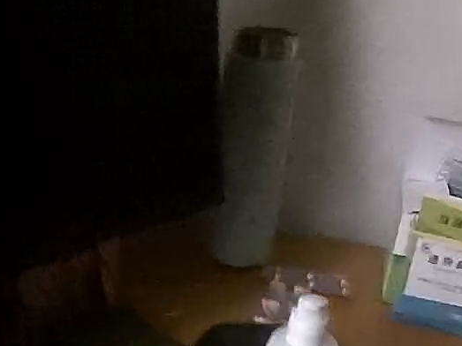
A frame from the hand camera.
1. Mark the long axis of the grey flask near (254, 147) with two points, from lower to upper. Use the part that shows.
(247, 268) and (264, 26)
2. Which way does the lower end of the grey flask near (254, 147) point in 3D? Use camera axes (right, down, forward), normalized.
[-0.03, 0.93, 0.35]
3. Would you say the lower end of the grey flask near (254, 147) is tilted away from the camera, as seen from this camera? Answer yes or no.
Yes.
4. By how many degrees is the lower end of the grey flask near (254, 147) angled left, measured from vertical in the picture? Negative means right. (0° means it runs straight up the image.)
4
